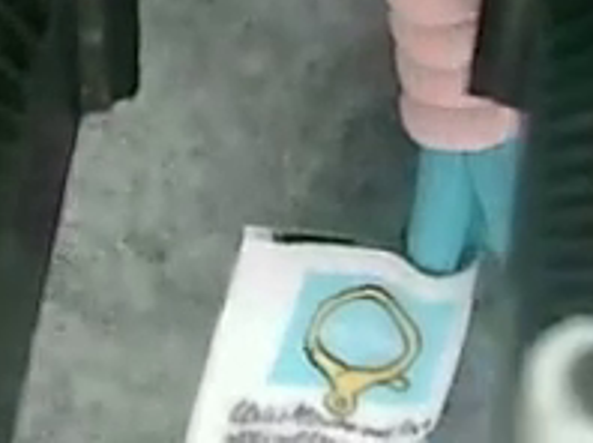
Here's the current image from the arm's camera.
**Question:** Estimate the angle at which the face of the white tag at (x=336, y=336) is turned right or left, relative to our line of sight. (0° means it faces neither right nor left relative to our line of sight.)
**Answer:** Left by 3°.

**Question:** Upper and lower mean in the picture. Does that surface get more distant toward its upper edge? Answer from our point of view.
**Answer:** No.

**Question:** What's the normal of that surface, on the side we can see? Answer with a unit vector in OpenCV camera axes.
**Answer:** [-0.06, 0.64, -0.77]

